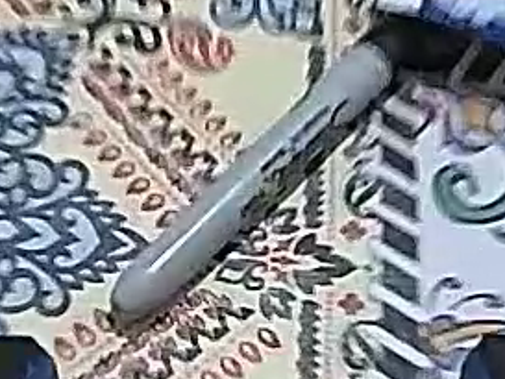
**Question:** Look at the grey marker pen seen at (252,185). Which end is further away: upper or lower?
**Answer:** The upper end.

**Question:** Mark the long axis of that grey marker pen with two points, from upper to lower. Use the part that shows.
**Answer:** (386,47) and (117,322)

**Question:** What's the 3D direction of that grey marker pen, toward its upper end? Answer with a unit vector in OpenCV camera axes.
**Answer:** (0.64, -0.65, 0.41)

